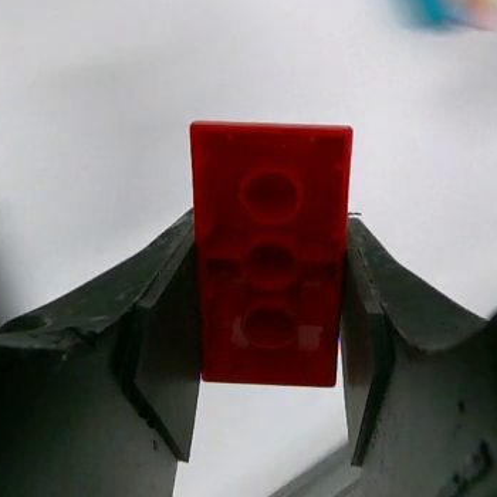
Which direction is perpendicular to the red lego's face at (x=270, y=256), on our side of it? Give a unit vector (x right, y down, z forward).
x=-0.09, y=0.43, z=-0.90

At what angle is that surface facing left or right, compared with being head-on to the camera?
4 deg left.

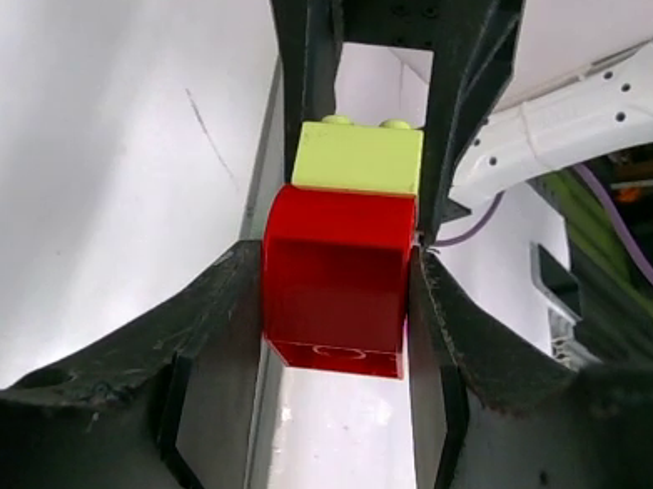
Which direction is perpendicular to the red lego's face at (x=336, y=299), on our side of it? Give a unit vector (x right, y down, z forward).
x=-0.15, y=0.27, z=-0.95

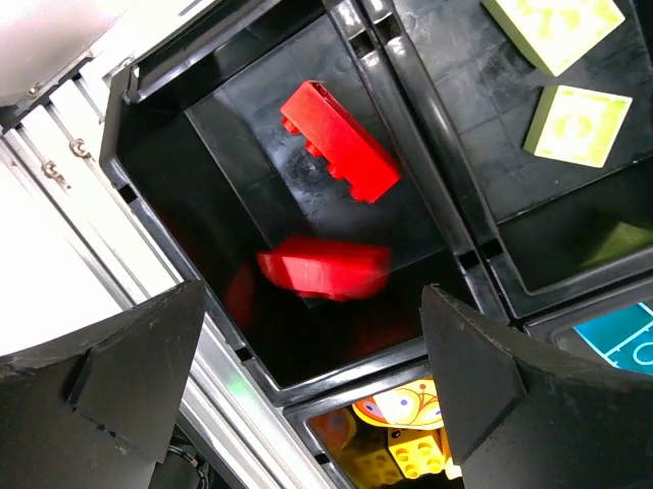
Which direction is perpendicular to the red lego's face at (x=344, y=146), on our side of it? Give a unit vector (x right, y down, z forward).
x=-0.18, y=0.35, z=-0.92

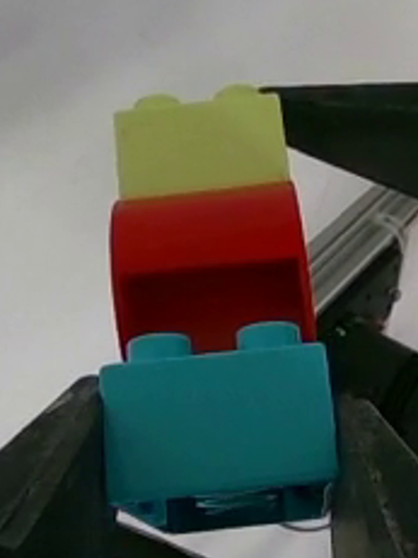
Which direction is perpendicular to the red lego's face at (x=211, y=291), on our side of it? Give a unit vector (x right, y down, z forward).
x=-0.04, y=-0.12, z=-0.99

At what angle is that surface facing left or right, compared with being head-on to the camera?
2 deg left.

